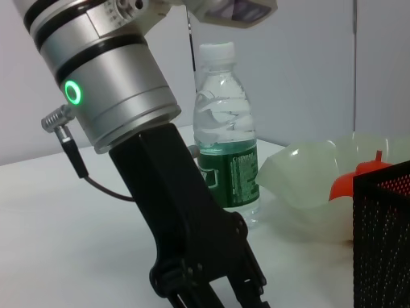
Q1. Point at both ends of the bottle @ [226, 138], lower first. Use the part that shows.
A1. [240, 228] and [211, 43]

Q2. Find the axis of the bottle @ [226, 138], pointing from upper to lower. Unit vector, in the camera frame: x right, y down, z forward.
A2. x=0.16, y=0.97, z=0.16

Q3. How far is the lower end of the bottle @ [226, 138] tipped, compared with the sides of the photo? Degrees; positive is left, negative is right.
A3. -9

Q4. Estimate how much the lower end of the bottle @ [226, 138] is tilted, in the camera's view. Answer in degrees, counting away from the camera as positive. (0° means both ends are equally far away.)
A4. 8

